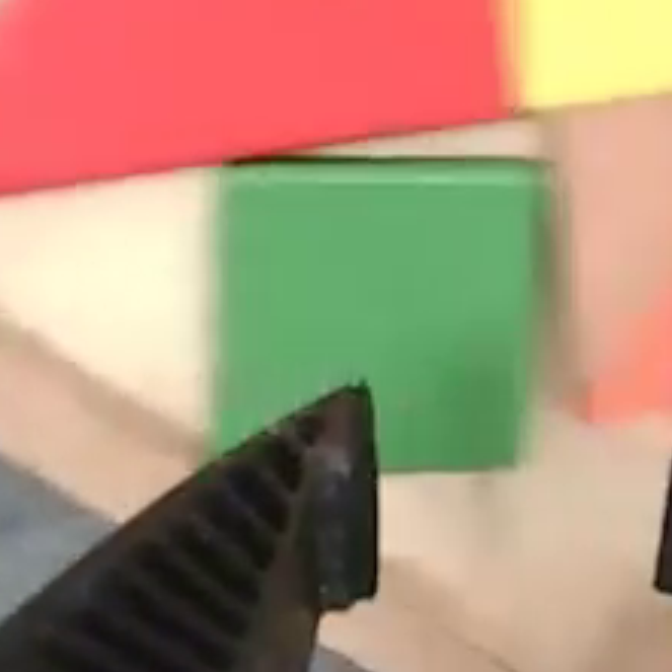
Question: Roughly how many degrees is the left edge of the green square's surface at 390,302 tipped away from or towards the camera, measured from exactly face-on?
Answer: towards by 7°

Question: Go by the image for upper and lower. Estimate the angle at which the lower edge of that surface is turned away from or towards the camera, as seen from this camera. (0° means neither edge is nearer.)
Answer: away by 18°

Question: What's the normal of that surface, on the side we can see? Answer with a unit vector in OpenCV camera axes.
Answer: x=0.08, y=0.33, z=-0.94

